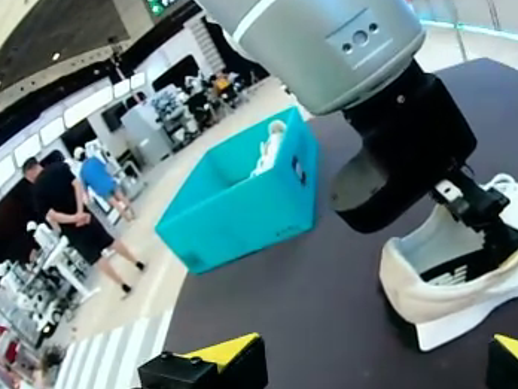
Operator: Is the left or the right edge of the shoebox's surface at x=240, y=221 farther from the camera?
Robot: left
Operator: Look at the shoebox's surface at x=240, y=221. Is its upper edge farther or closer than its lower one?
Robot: closer
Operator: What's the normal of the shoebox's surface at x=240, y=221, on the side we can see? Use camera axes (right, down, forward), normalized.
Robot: [-0.15, 0.55, -0.82]
